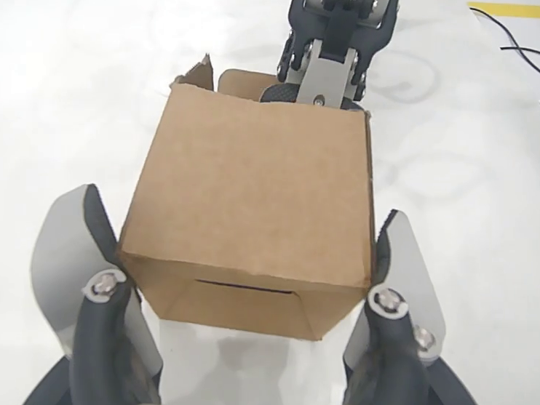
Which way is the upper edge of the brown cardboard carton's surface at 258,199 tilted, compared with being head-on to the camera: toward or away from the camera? Away.
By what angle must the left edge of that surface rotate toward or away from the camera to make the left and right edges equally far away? Turn it 5° away from the camera.
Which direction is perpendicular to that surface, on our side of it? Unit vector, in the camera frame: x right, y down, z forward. (0.11, -0.48, -0.87)
